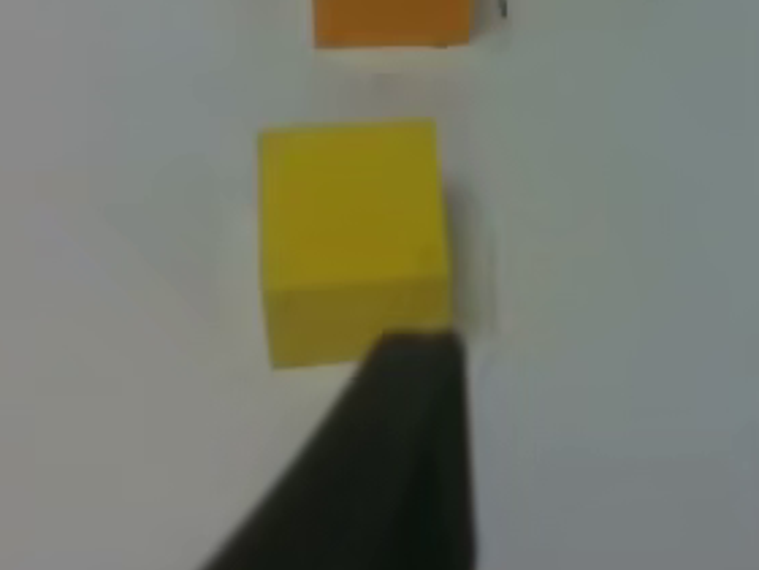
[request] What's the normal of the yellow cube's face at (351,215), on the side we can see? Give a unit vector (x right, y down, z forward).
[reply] x=0.02, y=-0.41, z=-0.91
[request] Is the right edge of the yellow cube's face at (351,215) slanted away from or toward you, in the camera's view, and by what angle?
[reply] 0 degrees
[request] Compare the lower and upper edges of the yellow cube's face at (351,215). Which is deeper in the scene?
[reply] upper
